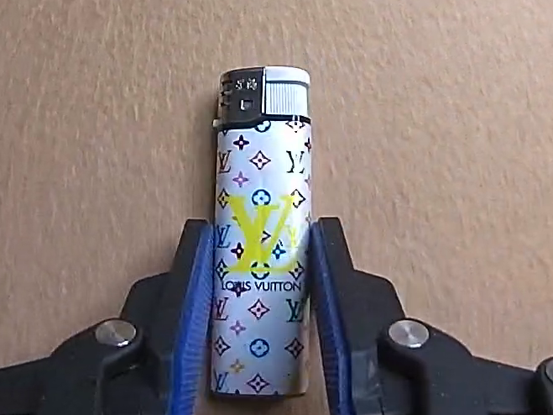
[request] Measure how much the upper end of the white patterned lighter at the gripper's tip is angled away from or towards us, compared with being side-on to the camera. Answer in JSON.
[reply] {"direction": "away", "degrees": 2}
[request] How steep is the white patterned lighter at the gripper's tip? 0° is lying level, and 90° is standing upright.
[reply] 3°.
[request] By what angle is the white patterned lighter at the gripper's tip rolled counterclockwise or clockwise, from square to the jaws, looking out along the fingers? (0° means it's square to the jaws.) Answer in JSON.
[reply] {"direction": "CW", "degrees": 1}
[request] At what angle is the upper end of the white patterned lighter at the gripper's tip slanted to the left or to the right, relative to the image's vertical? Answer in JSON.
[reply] {"direction": "right", "degrees": 1}
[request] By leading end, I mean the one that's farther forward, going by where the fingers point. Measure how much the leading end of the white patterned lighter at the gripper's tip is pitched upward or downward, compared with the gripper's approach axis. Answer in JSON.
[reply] {"direction": "up", "degrees": 59}
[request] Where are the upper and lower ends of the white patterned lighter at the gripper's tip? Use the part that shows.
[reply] (266, 66) and (260, 399)
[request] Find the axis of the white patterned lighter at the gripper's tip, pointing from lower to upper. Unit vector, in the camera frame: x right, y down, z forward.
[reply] x=0.01, y=-1.00, z=0.09
